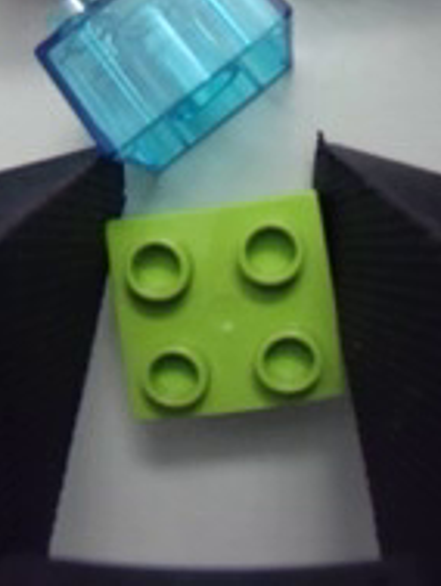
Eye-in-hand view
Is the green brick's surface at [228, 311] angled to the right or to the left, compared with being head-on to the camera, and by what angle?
left by 5 degrees

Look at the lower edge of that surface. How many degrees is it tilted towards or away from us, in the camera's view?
away by 7 degrees

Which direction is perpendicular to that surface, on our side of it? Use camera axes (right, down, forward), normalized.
(-0.11, 0.10, -0.99)

